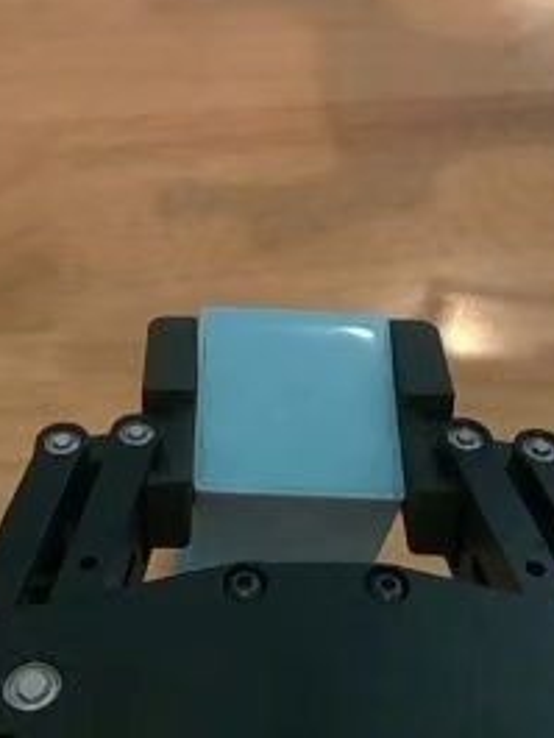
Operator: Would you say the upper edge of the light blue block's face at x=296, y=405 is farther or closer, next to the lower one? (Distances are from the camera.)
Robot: Farther.
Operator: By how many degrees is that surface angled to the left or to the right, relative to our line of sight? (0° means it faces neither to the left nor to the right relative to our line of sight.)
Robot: 3° right.
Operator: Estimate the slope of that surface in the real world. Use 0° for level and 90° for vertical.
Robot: 4°.
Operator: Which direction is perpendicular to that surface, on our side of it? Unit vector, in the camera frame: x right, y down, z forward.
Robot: (0.03, -0.55, -0.84)
